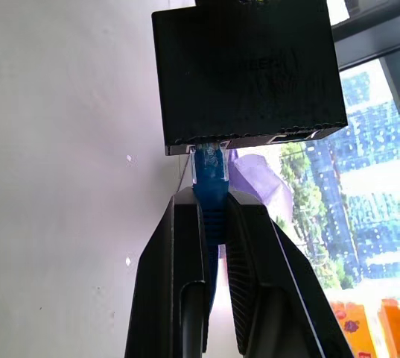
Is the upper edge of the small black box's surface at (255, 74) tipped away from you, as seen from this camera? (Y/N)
Y
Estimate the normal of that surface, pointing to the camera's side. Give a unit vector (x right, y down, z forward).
[0.02, -0.09, -1.00]
